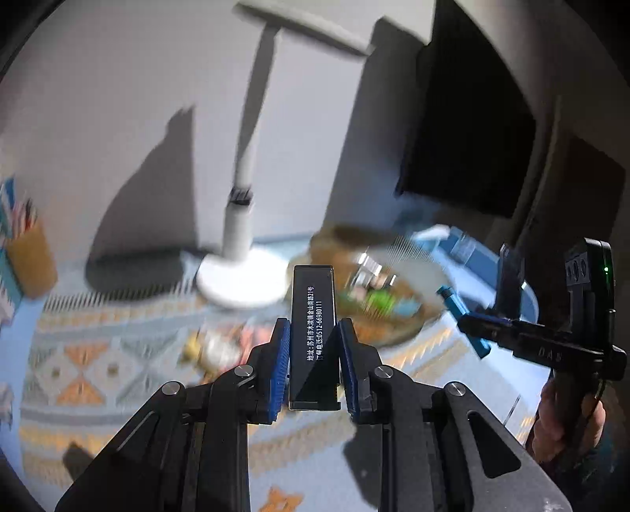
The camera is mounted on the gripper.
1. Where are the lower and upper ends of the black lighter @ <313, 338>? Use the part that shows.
<313, 411> and <313, 264>
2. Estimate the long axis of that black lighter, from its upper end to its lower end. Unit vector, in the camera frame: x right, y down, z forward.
x=0.00, y=0.77, z=-0.64
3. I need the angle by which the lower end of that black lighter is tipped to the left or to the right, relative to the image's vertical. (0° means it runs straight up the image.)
0°
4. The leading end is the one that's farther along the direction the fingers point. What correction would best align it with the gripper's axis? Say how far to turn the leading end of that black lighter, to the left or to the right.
turn it 1° left
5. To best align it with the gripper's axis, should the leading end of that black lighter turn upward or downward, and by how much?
turn it 37° down
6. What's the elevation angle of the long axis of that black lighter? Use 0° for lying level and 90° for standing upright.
19°
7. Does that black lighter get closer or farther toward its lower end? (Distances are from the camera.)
closer
